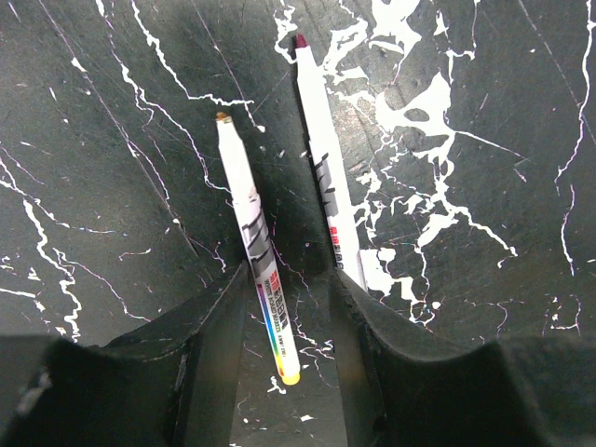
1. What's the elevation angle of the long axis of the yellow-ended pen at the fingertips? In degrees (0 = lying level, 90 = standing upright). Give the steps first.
Ends: lower (294, 384); upper (223, 111)
Axis, upper to lower (right, down, forward): (0.18, 0.89, 0.41)
Up: (0.14, 0.47, -0.87)
Result: 5 deg
